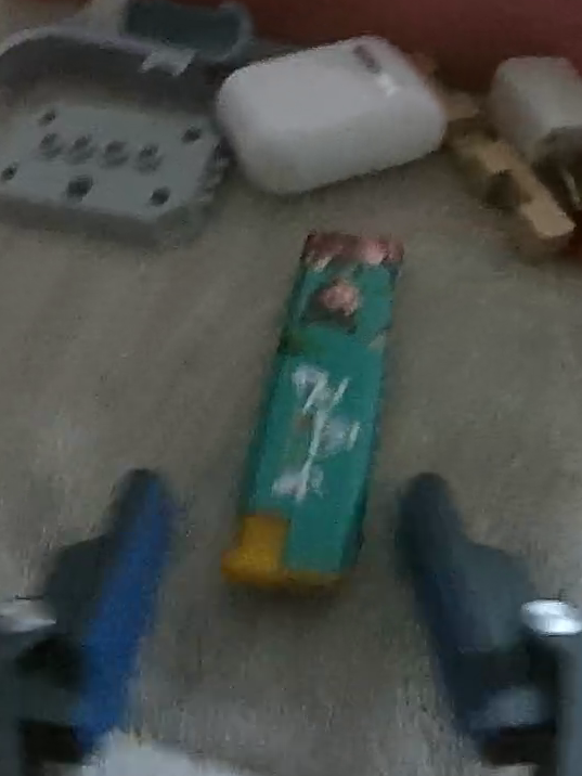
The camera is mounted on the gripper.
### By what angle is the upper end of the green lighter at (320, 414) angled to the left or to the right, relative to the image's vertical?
To the right by 11 degrees.

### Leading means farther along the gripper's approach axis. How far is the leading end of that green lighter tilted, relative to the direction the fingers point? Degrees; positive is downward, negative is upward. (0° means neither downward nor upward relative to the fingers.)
-43

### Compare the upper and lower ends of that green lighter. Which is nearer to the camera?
The lower end.

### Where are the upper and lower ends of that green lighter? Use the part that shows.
(354, 234) and (282, 593)

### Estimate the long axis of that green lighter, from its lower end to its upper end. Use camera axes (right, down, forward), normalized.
[0.20, -0.88, 0.44]

